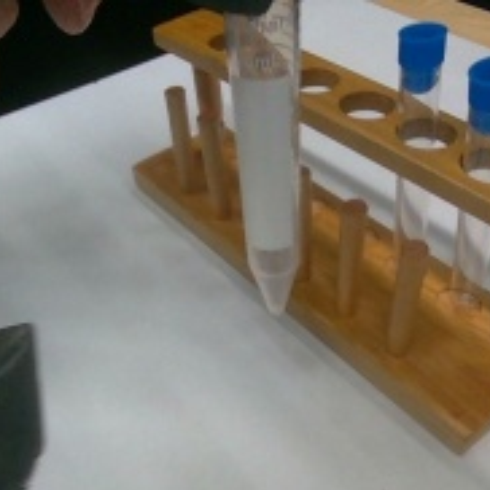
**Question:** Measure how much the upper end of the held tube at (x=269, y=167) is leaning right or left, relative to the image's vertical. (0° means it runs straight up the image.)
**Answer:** 2 deg left

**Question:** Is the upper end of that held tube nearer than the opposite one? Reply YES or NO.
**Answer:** YES

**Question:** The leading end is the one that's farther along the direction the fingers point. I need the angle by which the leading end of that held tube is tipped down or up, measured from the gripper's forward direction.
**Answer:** 61 deg down

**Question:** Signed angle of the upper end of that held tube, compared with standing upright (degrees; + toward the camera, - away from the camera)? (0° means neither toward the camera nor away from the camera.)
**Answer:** -1

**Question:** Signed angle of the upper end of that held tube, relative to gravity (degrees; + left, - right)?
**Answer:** 0

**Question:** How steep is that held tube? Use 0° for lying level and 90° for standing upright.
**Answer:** 88 deg

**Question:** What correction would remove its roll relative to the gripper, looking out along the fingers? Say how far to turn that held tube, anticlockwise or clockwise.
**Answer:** Turn it 6 deg clockwise

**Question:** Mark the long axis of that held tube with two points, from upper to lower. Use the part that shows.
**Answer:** (x=263, y=2) and (x=275, y=313)

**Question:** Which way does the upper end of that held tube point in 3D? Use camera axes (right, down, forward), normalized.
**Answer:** (-0.06, -0.77, -0.64)

